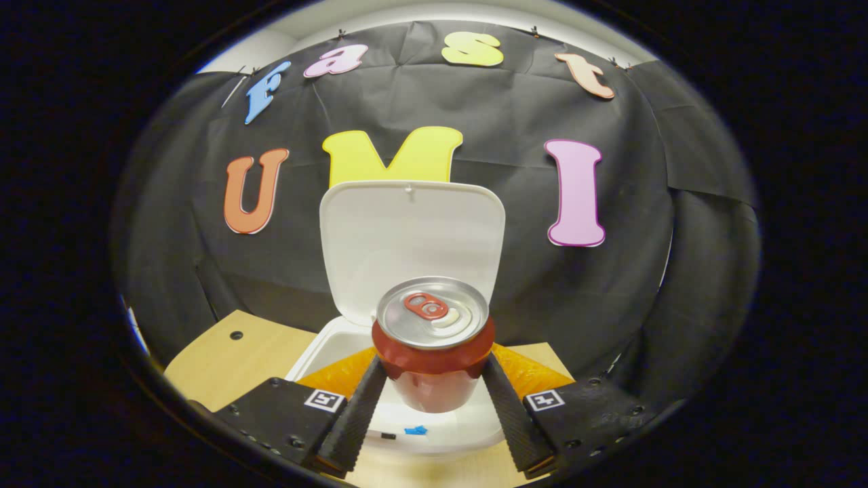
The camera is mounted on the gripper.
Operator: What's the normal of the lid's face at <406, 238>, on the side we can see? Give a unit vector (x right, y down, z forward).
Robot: x=-0.01, y=0.30, z=-0.95
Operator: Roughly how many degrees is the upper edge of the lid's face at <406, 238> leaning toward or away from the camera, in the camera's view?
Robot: toward by 16°
